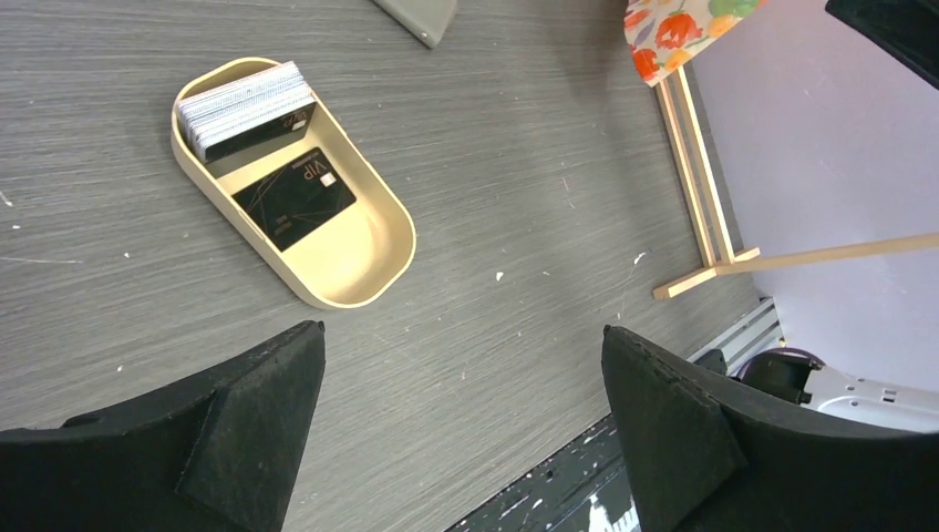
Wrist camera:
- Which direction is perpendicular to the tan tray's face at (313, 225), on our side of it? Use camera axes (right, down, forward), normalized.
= (0.56, -0.13, -0.82)
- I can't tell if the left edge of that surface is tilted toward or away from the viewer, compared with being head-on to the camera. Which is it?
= toward
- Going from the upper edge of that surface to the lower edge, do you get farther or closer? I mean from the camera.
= closer
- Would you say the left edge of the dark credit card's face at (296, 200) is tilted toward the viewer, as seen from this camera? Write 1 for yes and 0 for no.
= 1
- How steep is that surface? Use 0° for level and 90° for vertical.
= 1 degree
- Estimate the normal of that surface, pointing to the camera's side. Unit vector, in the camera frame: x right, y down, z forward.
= (0.56, -0.13, -0.82)
